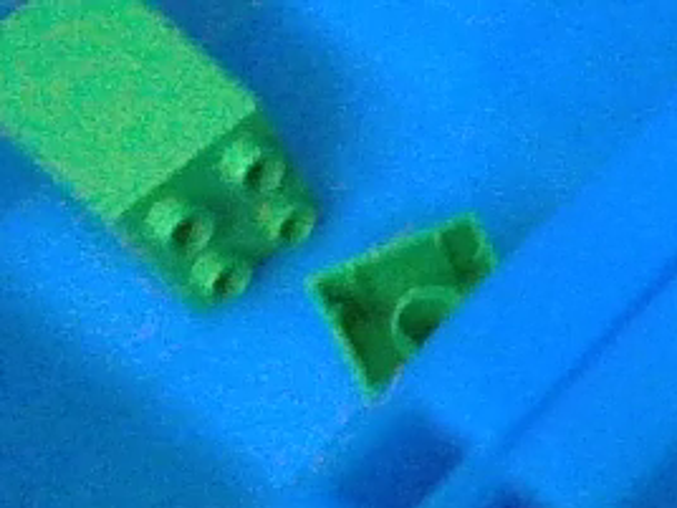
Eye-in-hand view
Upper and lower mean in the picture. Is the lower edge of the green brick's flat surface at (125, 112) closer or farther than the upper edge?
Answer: Closer
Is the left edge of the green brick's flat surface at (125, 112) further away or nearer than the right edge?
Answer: Further away
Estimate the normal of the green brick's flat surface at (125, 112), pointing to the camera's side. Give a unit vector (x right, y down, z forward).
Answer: (-0.27, -0.45, -0.85)
